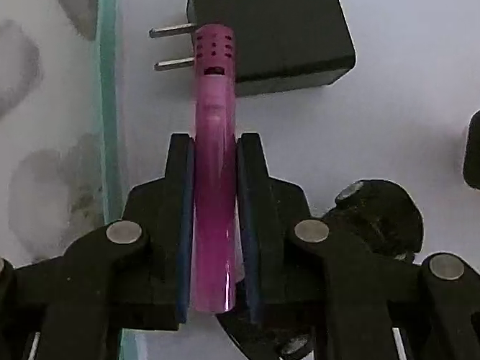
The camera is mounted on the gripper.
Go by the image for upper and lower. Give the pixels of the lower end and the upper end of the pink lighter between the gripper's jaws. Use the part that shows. (217, 312) and (212, 24)
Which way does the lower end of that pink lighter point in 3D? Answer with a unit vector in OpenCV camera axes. (0.03, 0.99, -0.10)
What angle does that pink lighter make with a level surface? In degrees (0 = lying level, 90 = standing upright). 3 deg.
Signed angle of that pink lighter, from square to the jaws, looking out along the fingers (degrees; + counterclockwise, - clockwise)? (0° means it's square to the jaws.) 1
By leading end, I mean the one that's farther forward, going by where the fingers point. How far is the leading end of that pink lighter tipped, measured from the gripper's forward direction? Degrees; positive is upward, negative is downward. 50
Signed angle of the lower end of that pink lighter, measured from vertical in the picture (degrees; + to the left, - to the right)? -1
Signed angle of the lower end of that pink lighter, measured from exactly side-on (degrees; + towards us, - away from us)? 8
